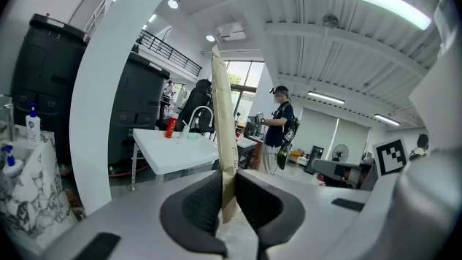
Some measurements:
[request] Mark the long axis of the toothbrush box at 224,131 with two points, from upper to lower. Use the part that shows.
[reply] 216,44 and 234,222
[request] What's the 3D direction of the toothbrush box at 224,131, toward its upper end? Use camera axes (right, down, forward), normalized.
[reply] [-0.11, -0.99, 0.06]
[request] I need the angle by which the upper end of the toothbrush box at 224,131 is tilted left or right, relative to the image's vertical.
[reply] 6 degrees left
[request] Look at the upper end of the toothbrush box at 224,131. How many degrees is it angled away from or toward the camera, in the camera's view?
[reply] 6 degrees away
